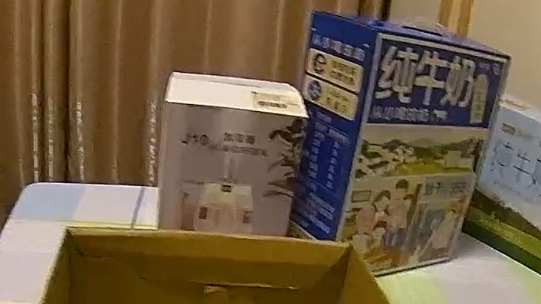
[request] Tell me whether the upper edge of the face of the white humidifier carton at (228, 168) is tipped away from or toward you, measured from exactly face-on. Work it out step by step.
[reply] Normal (right, down, forward): [0.11, 0.33, -0.94]
Result: Toward me
